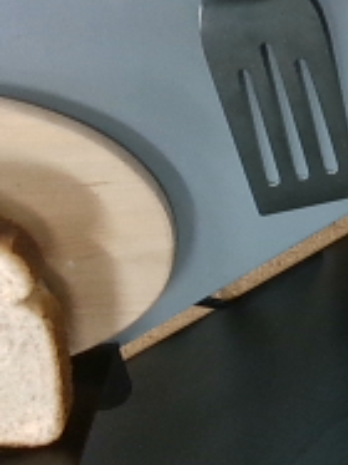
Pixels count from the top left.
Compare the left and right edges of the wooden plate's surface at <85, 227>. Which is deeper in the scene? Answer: Left.
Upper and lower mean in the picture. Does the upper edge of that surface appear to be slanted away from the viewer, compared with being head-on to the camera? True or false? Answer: False.
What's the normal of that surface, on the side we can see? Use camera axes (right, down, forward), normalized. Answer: (-0.14, 0.56, -0.82)
